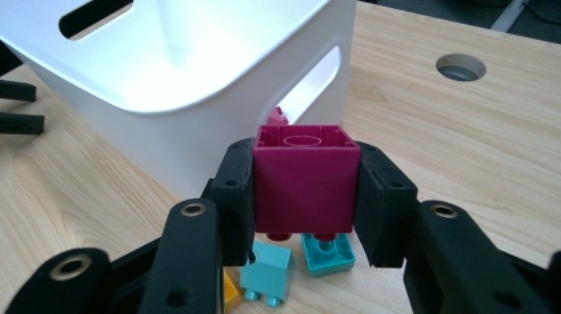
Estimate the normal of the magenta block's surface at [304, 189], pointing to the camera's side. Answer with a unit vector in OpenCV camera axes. [-0.03, 0.30, -0.95]
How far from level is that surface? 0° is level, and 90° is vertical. 53 degrees
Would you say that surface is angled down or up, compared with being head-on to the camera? down
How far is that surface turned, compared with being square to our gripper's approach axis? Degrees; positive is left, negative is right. 2
